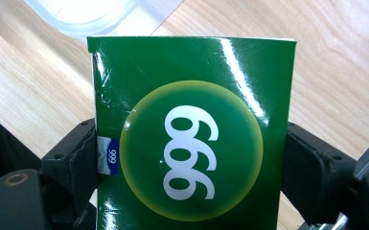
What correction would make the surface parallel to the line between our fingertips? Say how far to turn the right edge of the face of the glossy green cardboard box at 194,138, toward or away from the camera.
Turn it away from the camera by 3 degrees
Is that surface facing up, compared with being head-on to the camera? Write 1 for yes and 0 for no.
0
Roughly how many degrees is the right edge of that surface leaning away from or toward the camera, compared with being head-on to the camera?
Away by 5 degrees
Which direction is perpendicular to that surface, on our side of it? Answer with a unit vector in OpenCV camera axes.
[0.05, 0.14, -0.99]
